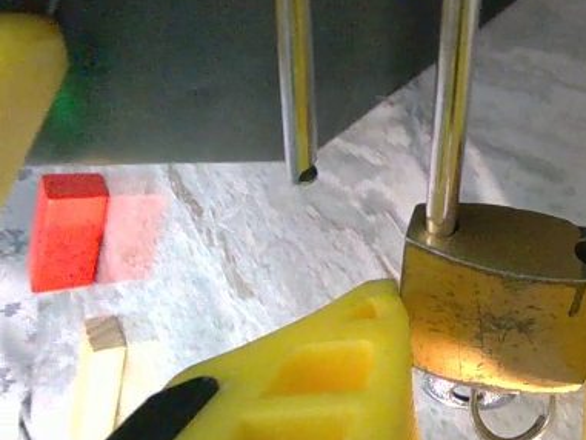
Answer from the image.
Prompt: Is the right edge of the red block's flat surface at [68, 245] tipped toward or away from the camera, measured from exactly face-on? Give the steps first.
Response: Normal (right, down, forward): (0.36, 0.56, -0.75)
Result: away from the camera

